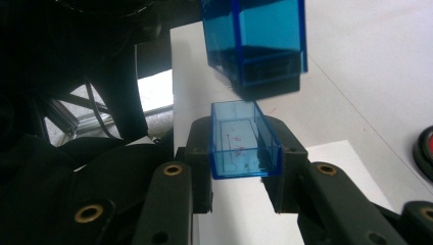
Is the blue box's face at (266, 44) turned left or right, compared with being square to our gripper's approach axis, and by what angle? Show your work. Normal (right, down, forward): x=0.09, y=0.38, z=-0.92
Fingers: x=-0.01, y=-0.31, z=0.95
Result: 5 degrees right
